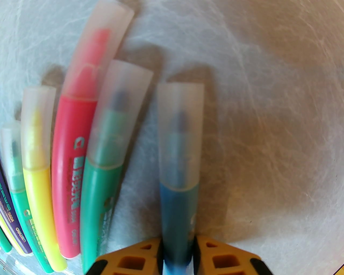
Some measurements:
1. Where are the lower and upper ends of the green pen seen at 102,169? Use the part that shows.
93,274 and 130,63
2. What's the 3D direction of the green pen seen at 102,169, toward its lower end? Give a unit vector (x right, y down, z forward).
(-0.31, 0.93, 0.19)
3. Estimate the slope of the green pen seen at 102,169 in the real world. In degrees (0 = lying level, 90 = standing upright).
4 degrees.
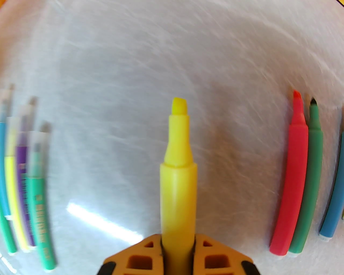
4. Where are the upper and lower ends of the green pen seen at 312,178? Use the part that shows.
313,98 and 293,256
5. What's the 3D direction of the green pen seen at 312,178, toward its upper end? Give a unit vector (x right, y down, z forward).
(0.08, -0.99, 0.08)
